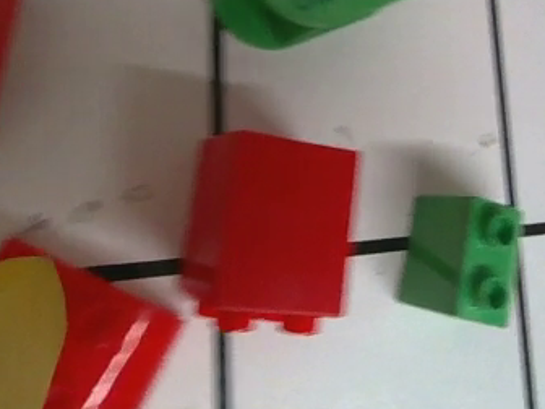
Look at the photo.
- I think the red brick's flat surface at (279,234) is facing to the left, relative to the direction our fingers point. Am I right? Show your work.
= Normal (right, down, forward): [0.33, 0.02, -0.94]
Fingers: [0.07, -0.63, 0.77]
Result: No.
